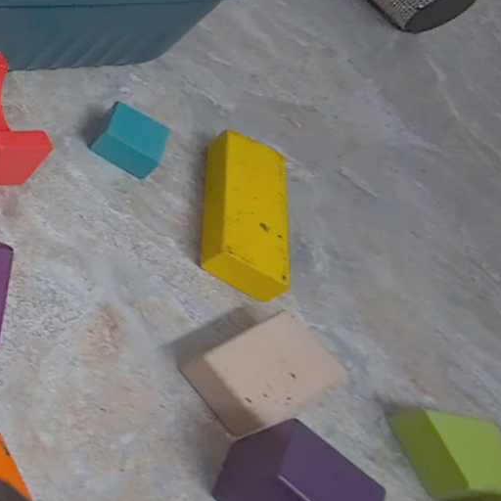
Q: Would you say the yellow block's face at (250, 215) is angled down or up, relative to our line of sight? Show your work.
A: Normal (right, down, forward): x=0.66, y=-0.52, z=-0.55
Result: Up.
